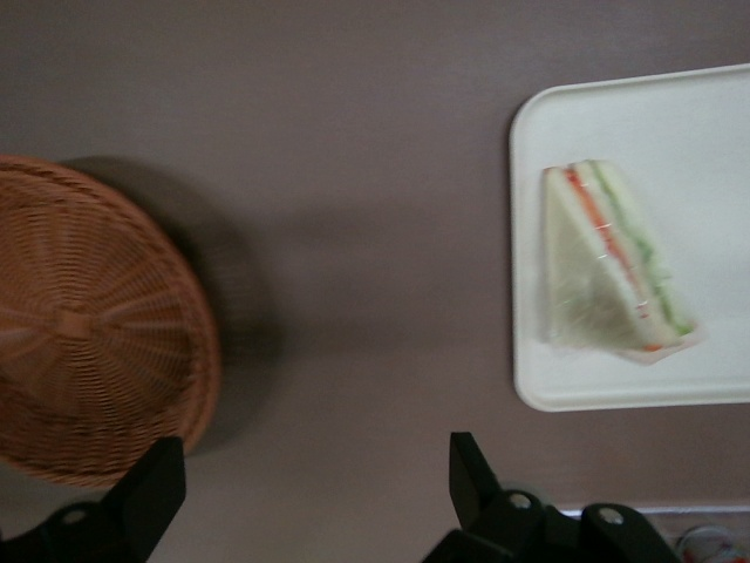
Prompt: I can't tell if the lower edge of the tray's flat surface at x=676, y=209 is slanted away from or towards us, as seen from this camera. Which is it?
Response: Away from us.

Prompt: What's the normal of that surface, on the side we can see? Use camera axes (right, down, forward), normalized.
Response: [-0.08, 0.29, -0.95]

